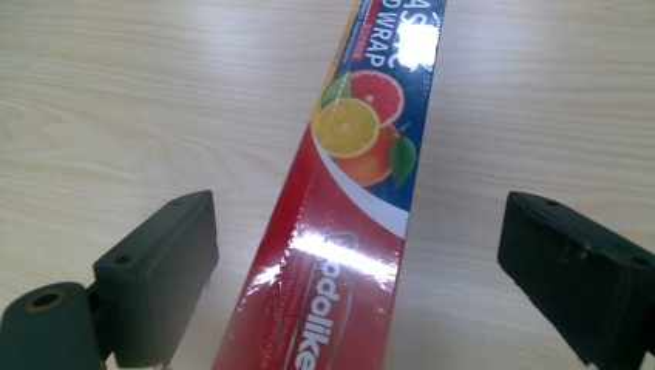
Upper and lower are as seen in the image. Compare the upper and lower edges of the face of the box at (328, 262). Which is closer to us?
the lower edge
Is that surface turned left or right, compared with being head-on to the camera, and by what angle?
1° left
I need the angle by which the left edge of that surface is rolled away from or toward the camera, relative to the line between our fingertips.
2° away from the camera
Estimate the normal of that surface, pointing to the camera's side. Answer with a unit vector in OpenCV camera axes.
[-0.02, -0.54, -0.84]
